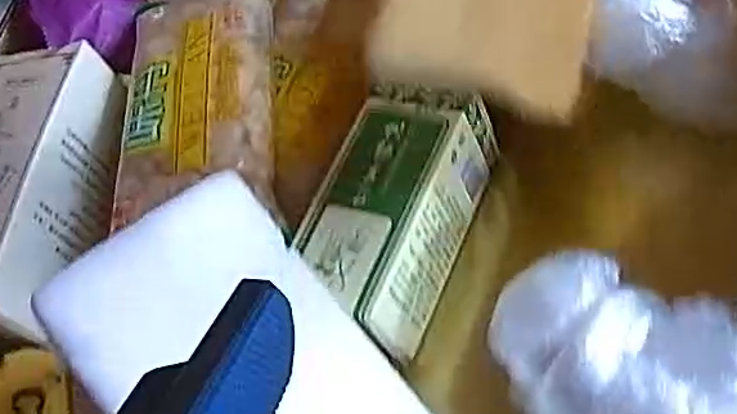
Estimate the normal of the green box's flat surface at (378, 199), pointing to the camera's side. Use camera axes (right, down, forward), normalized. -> x=-0.36, y=-0.51, z=-0.78
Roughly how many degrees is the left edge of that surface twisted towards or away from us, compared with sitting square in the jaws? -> 12° away from us.
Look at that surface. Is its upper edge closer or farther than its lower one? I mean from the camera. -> Farther.
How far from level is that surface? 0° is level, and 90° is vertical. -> 6°.
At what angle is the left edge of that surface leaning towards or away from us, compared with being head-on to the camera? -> 24° away from us.
